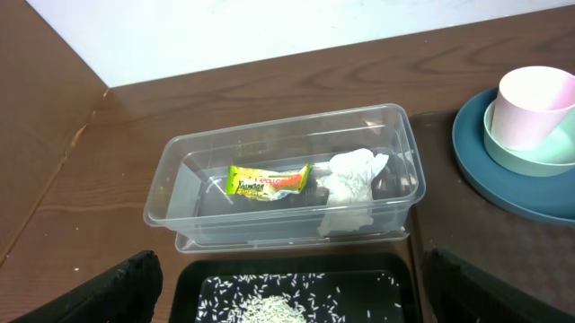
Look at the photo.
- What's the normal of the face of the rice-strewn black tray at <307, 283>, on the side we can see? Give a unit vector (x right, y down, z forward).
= (-0.24, -0.55, -0.80)
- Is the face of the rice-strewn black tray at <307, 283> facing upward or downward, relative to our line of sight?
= Upward
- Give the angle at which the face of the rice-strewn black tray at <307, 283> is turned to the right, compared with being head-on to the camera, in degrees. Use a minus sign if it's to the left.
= -11
